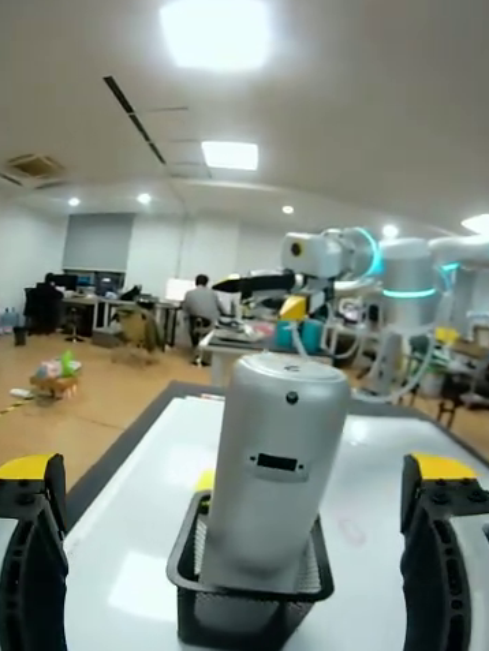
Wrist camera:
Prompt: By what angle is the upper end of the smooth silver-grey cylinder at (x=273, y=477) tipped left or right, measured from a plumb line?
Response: Right by 1 degree.

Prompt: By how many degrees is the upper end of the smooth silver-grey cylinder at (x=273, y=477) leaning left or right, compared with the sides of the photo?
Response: Right by 14 degrees.

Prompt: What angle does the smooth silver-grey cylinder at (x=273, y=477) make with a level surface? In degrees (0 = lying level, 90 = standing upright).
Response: 88 degrees.

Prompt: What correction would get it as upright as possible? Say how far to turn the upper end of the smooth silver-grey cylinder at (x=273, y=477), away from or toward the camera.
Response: Turn it toward the camera by 2 degrees.

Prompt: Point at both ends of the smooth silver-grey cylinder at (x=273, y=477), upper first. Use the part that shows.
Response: (x=298, y=357) and (x=239, y=591)

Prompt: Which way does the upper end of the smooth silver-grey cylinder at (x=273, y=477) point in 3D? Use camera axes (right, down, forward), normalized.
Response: (0.15, -0.99, -0.06)

